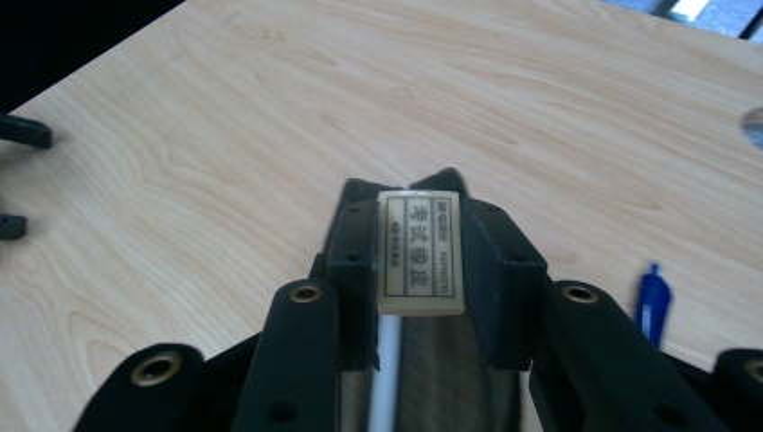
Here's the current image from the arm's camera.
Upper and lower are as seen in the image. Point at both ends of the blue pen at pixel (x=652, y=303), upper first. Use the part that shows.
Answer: (x=655, y=263) and (x=650, y=344)
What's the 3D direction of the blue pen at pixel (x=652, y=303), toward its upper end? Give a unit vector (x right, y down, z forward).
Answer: [0.30, -0.89, 0.34]
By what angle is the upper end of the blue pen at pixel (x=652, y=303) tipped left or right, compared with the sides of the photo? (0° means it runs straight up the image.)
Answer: Right by 4 degrees
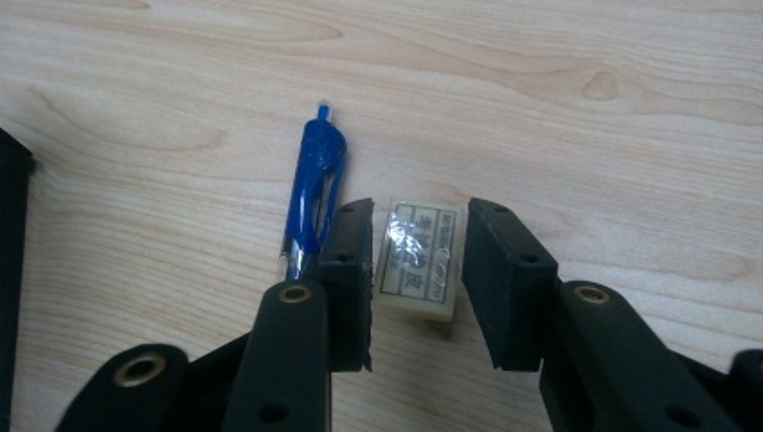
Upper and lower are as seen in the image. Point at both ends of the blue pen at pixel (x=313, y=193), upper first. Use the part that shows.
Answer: (x=331, y=104) and (x=295, y=281)
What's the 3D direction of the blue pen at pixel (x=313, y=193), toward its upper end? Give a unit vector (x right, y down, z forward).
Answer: [0.11, -0.91, 0.39]
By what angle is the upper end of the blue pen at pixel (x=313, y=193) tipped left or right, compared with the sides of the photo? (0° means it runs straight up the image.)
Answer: Right by 11 degrees
